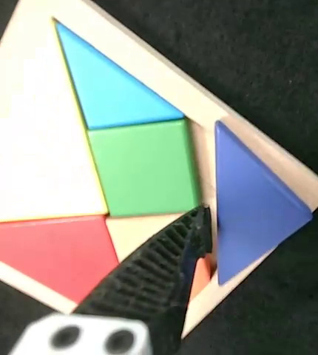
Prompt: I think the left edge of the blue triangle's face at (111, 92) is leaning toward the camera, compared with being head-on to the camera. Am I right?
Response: no

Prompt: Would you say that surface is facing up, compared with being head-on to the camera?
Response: no

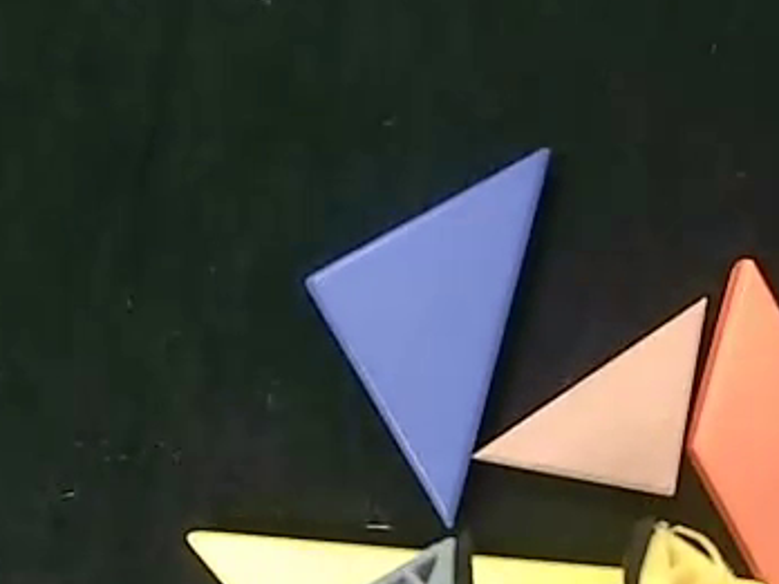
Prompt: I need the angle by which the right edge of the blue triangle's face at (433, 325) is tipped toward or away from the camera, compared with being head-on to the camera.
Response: toward by 1°

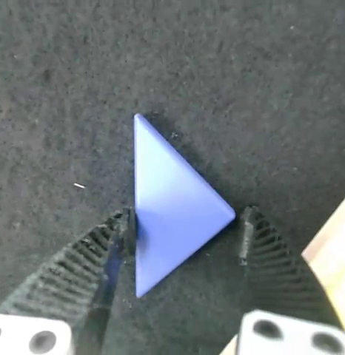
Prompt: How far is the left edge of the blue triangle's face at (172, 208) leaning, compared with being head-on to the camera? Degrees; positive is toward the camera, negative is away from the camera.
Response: -8

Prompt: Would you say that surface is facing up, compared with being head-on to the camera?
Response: no

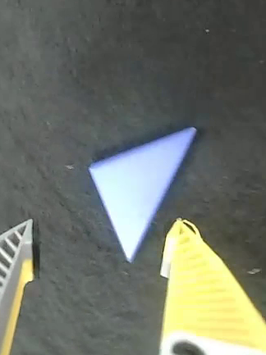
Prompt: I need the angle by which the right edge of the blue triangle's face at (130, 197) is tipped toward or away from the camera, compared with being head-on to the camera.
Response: toward by 9°

